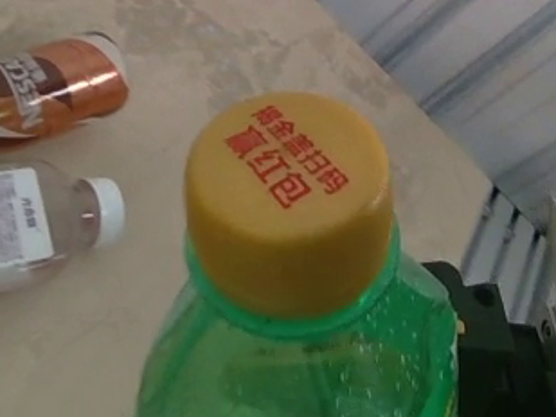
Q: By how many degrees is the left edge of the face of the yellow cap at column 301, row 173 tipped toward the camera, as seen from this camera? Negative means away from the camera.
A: -8
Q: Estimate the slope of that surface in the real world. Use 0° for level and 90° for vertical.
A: 41 degrees
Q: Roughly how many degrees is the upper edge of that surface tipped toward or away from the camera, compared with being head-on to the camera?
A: 38 degrees away from the camera
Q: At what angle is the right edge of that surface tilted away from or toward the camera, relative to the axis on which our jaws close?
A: 8 degrees toward the camera
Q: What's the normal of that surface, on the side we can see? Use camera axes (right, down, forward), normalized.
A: [-0.13, -0.58, -0.81]
